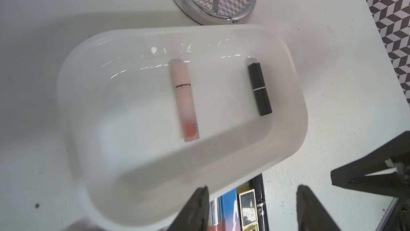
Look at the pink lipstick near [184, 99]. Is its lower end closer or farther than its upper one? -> closer
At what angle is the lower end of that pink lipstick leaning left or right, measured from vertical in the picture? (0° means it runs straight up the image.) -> 9° right
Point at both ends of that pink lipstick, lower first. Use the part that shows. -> [191, 140] and [177, 58]
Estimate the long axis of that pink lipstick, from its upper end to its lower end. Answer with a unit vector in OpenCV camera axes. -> (0.20, 0.98, -0.08)
